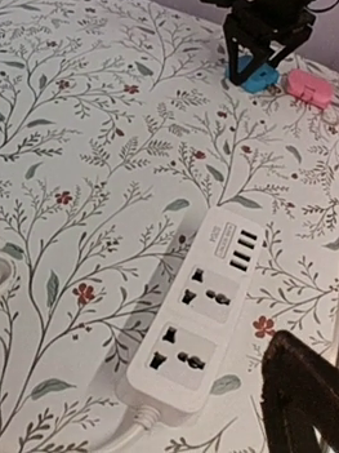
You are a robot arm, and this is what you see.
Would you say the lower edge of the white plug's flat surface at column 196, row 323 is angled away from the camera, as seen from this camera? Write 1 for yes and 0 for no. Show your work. Normal (right, down, forward): x=0.24, y=-0.62, z=-0.75
Result: 0
